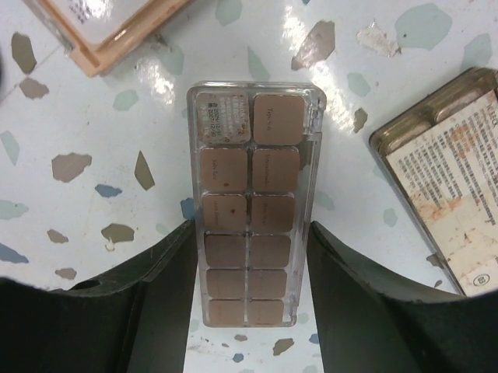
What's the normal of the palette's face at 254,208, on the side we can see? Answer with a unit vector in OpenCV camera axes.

[-0.01, 0.45, -0.89]

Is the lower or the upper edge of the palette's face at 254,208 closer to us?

Upper.

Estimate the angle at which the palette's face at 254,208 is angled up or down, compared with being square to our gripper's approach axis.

Up by 22°.

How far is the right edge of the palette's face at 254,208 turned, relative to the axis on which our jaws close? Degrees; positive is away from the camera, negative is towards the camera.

1

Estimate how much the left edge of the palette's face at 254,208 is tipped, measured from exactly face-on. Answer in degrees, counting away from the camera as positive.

-1

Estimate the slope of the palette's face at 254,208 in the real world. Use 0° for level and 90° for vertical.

2°.

